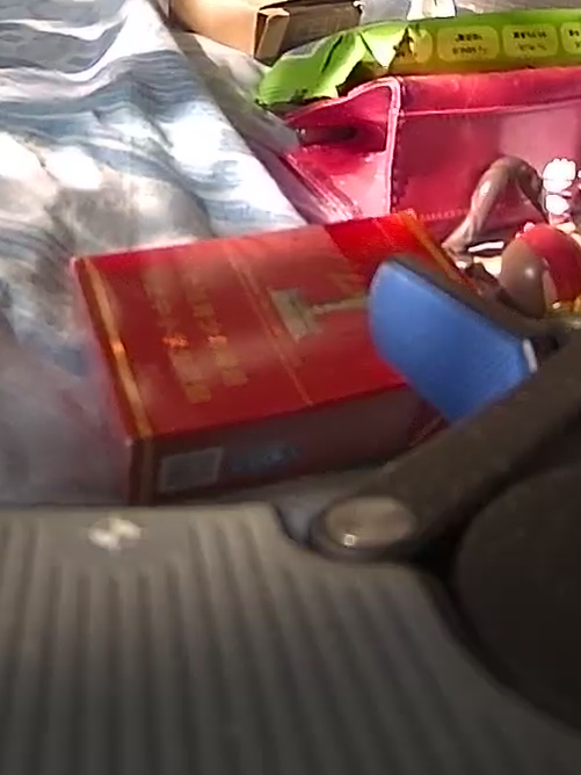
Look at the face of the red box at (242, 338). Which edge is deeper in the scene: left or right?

right

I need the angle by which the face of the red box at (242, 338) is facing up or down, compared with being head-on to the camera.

45 degrees up

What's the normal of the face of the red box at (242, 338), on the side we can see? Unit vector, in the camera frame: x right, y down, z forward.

(0.17, -0.66, -0.73)

